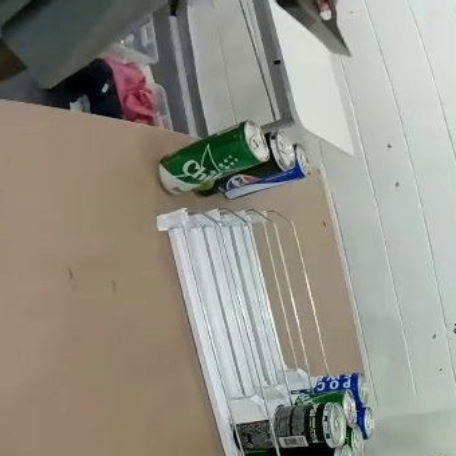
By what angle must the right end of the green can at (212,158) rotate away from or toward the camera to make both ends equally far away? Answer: Turn it 31 degrees away from the camera.
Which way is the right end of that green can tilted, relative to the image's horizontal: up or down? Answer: Up.
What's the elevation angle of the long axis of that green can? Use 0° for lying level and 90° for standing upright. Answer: 85 degrees.
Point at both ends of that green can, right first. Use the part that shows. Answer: (264,136) and (161,182)
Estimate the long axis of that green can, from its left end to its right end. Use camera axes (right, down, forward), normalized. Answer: (0.80, -0.28, -0.53)
